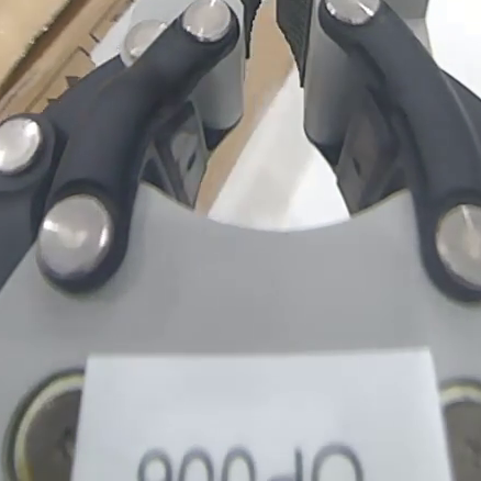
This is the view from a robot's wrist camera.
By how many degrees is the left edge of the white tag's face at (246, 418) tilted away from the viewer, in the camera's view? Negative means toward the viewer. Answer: 3
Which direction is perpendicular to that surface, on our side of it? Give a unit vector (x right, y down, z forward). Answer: [-0.06, -0.28, -0.96]
